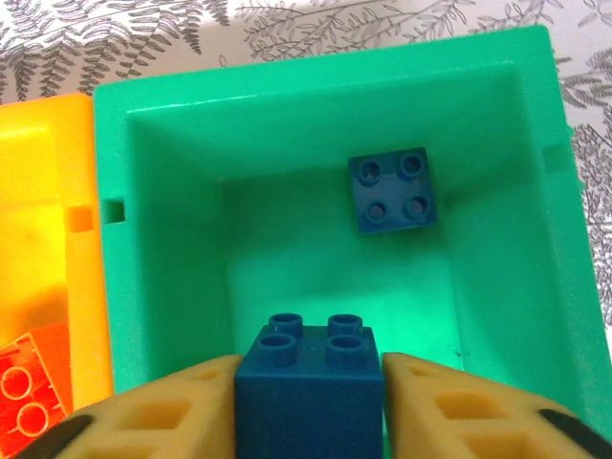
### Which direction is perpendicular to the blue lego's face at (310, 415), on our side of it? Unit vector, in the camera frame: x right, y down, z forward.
[-0.08, 0.09, -0.99]

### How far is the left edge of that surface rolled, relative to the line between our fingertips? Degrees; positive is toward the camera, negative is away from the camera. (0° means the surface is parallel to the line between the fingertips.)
-4

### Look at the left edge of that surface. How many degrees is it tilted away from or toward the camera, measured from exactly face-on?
away from the camera by 4°

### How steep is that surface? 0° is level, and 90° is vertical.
11°

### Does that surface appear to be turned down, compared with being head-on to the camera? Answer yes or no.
yes

